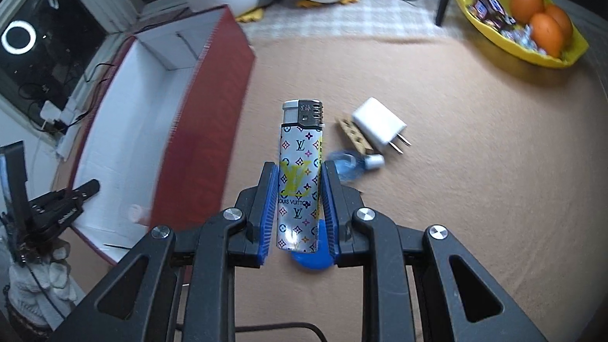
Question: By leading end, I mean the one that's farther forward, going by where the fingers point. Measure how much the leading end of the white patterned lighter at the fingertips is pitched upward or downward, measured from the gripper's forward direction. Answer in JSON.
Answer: {"direction": "up", "degrees": 64}

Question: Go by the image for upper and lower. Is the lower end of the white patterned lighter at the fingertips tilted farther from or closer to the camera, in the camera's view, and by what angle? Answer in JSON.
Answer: {"direction": "farther", "degrees": 6}

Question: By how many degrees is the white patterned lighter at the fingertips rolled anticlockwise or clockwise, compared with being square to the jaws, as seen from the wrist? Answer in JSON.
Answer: {"direction": "clockwise", "degrees": 3}

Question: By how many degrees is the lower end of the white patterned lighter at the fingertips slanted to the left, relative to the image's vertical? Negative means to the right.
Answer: 3

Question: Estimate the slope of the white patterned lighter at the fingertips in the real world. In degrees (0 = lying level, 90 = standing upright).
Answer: 19 degrees

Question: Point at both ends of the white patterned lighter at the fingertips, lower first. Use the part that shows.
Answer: (295, 252) and (304, 99)

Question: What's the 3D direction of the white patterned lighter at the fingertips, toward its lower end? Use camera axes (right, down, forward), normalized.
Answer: x=-0.05, y=1.00, z=0.08

